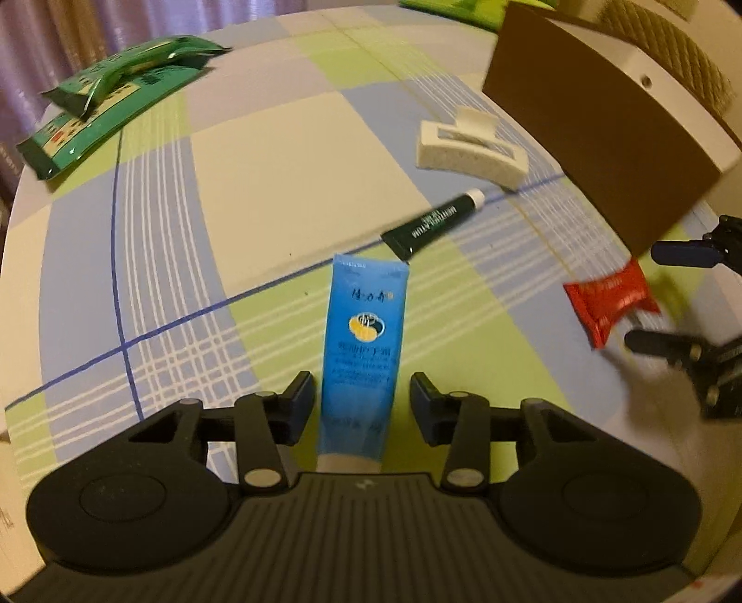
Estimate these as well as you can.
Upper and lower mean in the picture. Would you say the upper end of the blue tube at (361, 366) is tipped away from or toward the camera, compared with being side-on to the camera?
toward the camera

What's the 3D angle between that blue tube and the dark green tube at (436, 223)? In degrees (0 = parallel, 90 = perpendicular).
55°

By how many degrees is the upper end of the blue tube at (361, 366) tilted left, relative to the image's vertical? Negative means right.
-6

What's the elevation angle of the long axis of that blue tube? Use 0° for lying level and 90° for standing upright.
32°

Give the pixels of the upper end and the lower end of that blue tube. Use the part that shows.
(372, 257) and (350, 475)

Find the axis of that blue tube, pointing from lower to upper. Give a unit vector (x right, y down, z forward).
x=0.10, y=-0.99, z=-0.11

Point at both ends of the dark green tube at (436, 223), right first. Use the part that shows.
(485, 194) and (388, 251)

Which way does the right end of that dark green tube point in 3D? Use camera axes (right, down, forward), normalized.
x=0.82, y=-0.53, z=0.24

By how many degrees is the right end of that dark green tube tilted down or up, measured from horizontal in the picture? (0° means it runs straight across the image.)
31° up

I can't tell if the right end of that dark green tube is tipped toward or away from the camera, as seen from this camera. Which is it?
away from the camera

